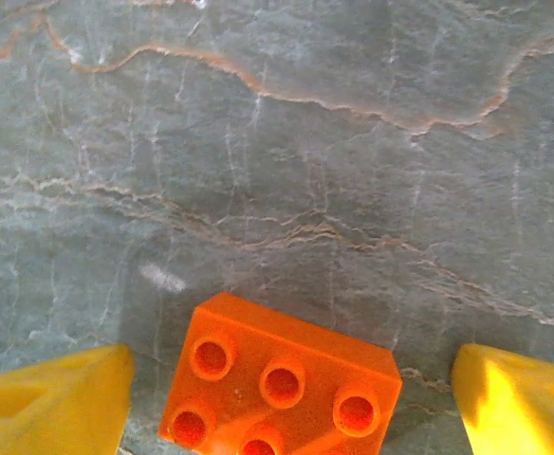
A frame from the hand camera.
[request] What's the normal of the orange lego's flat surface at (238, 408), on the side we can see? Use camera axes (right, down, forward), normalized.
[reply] [-0.16, 0.00, -0.99]
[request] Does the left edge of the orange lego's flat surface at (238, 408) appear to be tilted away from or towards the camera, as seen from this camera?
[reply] Away.
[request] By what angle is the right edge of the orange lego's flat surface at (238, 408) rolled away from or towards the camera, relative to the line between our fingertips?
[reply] Towards by 7 degrees.
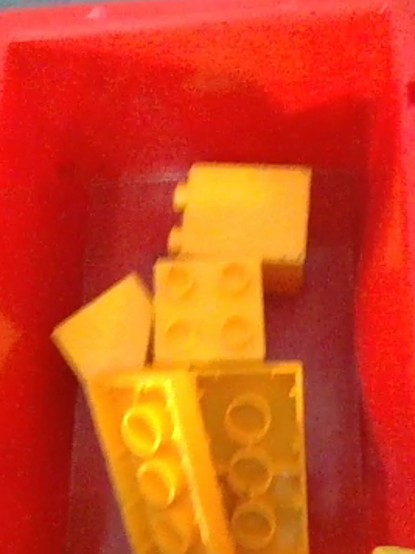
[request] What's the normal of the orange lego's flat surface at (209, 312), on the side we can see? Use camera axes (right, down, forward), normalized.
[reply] [-0.10, -0.34, -0.93]
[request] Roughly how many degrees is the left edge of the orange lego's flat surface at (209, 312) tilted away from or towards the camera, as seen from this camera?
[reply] Away by 6 degrees.
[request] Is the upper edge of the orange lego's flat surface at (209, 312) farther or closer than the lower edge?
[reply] Farther.
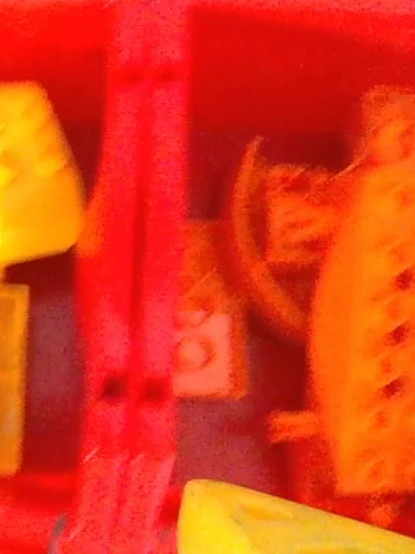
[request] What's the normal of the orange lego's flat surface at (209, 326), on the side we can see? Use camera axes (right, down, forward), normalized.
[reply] [0.29, -0.17, -0.94]
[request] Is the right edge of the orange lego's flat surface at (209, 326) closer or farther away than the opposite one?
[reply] Farther away.
